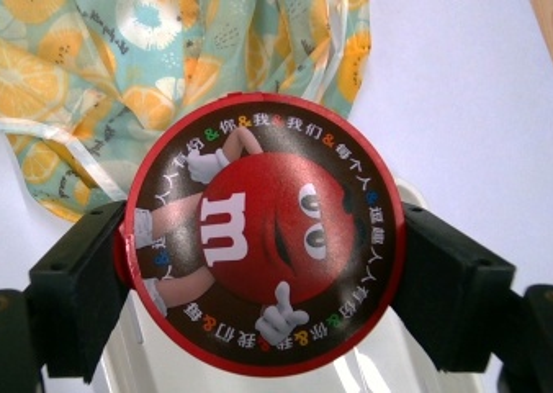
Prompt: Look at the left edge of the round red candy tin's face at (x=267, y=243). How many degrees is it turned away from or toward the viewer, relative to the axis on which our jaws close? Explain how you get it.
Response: Normal (right, down, forward): (0.15, -0.03, -0.99)
Line between the fingertips: (0.99, 0.01, 0.16)
Result: 1° away from the viewer

